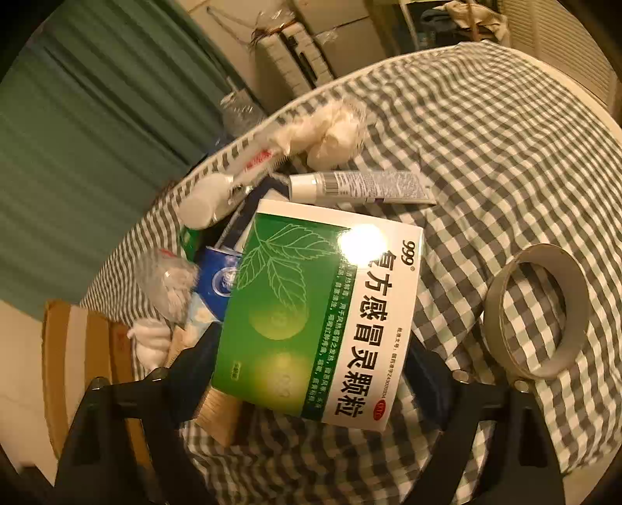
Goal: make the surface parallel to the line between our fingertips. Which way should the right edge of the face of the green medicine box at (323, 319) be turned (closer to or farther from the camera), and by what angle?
turn it 7 degrees farther from the camera
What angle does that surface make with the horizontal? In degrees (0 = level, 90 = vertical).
18 degrees
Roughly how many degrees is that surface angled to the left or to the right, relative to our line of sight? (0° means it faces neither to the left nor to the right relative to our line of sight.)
4 degrees left
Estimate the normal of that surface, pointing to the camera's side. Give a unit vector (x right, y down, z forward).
(-0.12, -0.29, -0.95)
